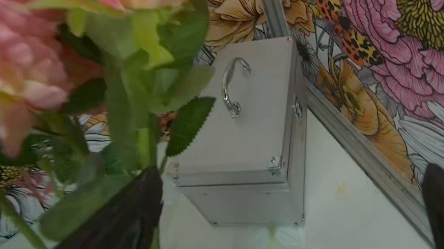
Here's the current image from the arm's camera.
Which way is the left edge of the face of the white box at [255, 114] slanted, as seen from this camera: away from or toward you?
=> away from me
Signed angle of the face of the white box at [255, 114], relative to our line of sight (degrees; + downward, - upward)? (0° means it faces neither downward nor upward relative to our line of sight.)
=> -39
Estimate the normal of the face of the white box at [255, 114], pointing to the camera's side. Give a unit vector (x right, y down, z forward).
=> (-0.38, -0.59, -0.71)
